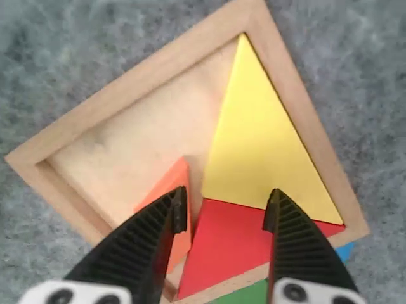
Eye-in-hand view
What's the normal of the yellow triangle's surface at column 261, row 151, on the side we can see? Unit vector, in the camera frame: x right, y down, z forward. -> [-0.01, 0.42, -0.91]
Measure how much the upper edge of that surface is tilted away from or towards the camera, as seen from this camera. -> towards the camera by 25 degrees
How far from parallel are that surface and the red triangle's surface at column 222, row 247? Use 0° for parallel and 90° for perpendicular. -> 2 degrees
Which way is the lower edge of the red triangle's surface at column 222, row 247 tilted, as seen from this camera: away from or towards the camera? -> away from the camera
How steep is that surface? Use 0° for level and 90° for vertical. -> 3 degrees
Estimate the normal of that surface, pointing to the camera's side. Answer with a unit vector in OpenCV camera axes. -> [-0.04, 0.40, -0.92]
